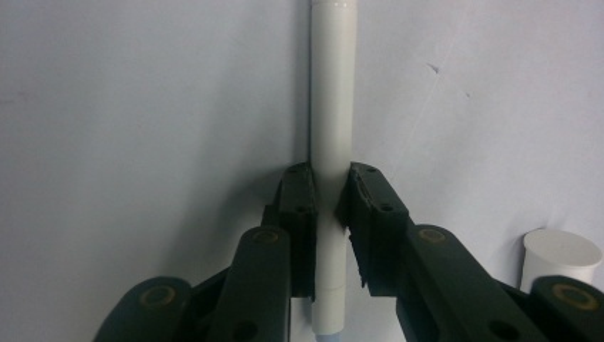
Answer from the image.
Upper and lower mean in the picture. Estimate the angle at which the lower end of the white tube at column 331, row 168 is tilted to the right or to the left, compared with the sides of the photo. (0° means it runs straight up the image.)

1° left

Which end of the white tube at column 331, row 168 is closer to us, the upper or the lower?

upper

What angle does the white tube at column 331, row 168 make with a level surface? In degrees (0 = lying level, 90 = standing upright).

3°

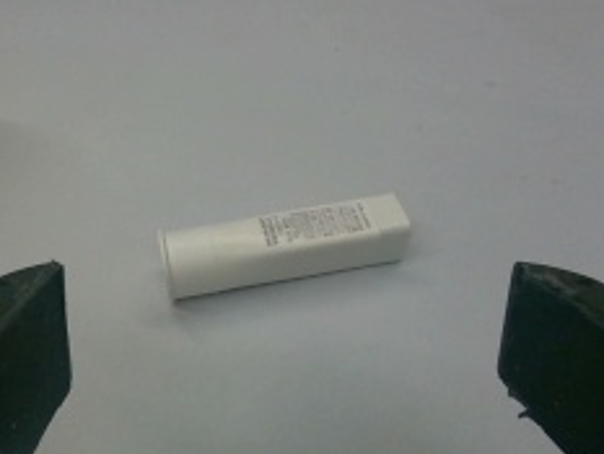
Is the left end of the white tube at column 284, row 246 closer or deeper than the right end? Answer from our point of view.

closer

